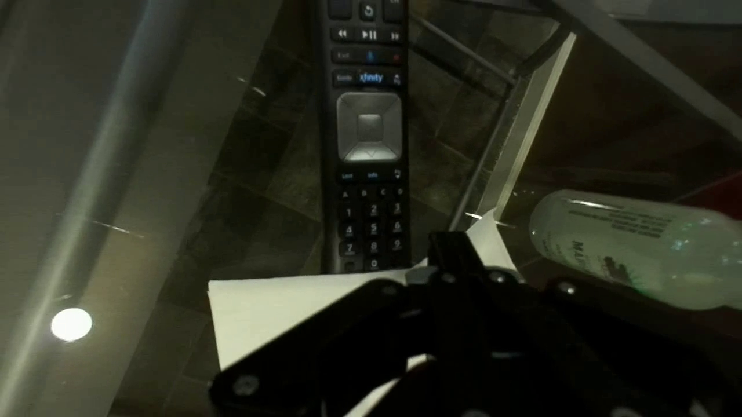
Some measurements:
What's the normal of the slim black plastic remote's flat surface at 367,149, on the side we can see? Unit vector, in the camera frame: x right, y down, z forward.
x=0.24, y=0.21, z=-0.95
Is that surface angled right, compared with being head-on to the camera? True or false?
true
